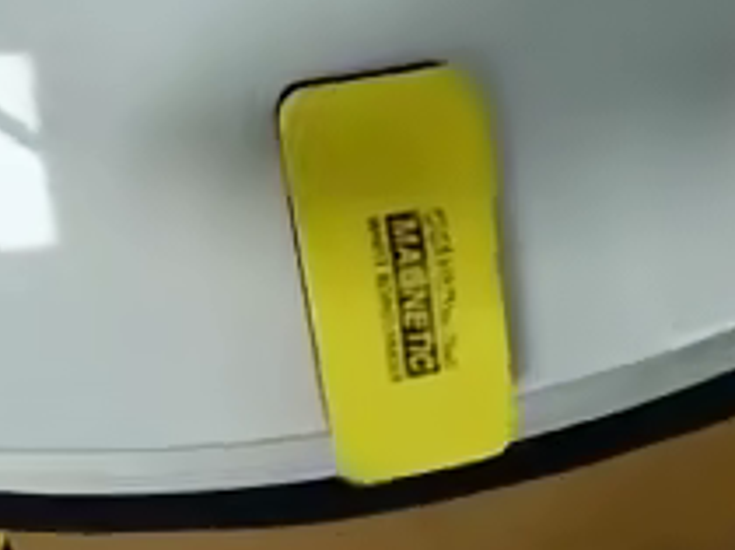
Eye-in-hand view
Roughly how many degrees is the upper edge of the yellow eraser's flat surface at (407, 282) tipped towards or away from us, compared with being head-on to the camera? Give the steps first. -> Normal (right, down, forward): [0.11, 0.34, -0.93]
Result: towards us by 21°
